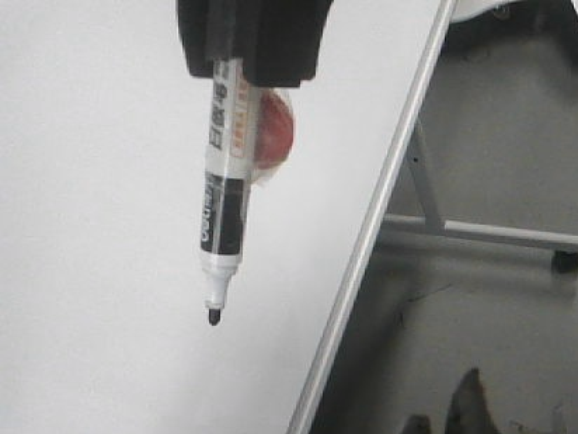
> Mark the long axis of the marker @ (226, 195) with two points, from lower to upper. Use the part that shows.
(211, 325) and (242, 60)
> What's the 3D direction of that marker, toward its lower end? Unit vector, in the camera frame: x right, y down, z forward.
[-0.16, 0.91, 0.39]
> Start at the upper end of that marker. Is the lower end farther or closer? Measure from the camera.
Farther.
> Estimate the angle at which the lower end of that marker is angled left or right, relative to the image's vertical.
7° left.
